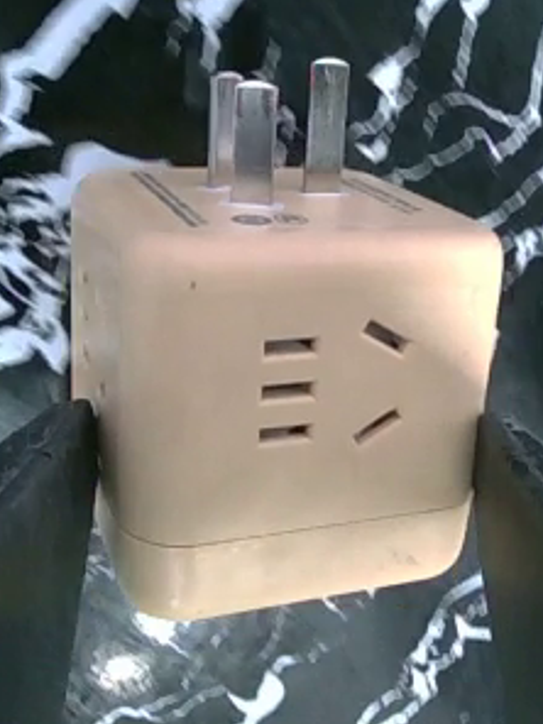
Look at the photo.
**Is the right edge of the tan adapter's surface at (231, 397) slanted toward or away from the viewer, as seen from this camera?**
Away

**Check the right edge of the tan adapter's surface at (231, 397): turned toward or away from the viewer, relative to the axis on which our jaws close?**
Away

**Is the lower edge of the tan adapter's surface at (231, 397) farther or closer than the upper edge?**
Farther

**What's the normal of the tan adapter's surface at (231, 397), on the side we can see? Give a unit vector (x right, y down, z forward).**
[0.31, 0.37, -0.88]

